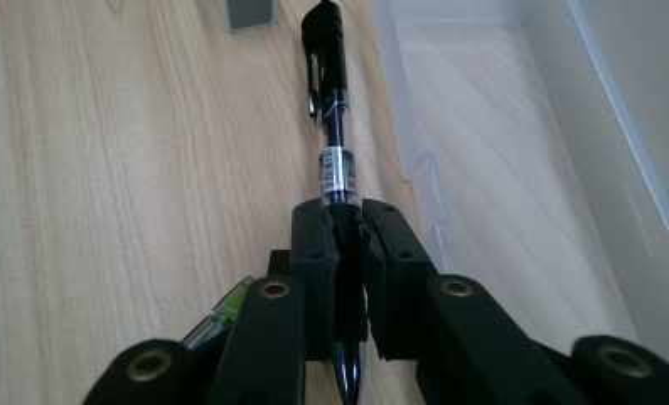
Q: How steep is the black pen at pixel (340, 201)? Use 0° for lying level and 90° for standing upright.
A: 0 degrees
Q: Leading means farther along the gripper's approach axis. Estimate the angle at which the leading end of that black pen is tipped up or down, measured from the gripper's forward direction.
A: 53 degrees up
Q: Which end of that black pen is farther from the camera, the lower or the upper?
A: the upper end
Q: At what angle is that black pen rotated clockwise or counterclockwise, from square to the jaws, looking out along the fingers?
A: 5 degrees counterclockwise
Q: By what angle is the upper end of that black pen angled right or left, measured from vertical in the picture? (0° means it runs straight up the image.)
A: 6 degrees left
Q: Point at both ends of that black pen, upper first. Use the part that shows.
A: (319, 1) and (361, 402)
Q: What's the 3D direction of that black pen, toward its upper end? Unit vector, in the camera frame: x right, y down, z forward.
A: [-0.09, -0.94, 0.32]
